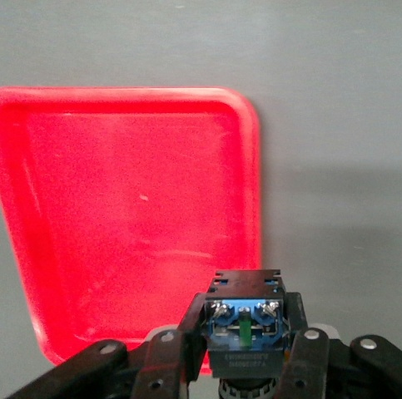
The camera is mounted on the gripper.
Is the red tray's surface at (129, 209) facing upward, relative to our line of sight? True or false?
False

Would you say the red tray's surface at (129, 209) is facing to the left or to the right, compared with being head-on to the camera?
To the left

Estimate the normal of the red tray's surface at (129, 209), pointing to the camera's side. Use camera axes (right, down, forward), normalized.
(-0.22, 0.30, -0.93)

